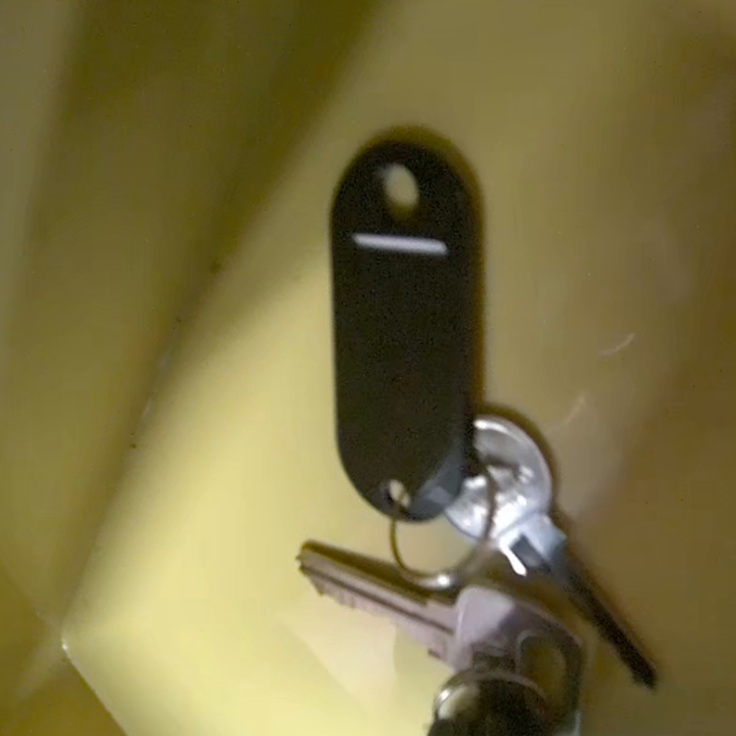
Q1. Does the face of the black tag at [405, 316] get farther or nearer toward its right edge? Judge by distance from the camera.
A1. Nearer

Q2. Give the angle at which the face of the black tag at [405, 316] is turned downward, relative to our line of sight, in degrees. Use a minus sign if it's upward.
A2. 13

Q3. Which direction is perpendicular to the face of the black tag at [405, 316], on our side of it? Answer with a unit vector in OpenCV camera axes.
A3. (-0.56, 0.26, -0.79)

